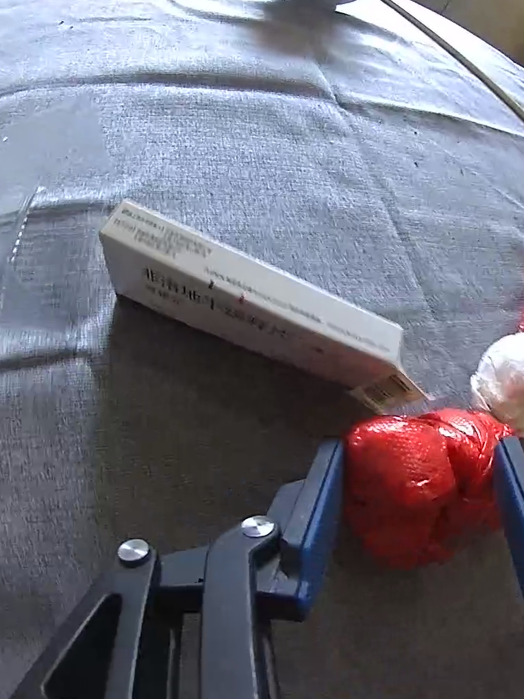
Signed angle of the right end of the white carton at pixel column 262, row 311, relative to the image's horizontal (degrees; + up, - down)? -26
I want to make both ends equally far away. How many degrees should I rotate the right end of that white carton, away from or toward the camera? 0 deg
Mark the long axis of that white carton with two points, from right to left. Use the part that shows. column 428, row 388 and column 100, row 231
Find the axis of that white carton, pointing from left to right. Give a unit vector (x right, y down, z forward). [0.91, 0.41, 0.04]
